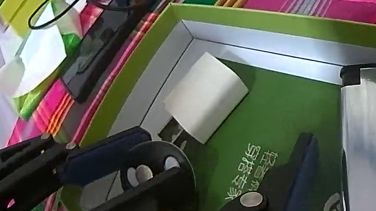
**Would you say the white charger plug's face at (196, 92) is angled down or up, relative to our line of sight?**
Up

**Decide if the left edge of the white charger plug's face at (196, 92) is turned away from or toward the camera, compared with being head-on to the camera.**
Away

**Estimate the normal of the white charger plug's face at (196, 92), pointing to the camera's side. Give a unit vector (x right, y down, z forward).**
[-0.54, -0.44, -0.71]

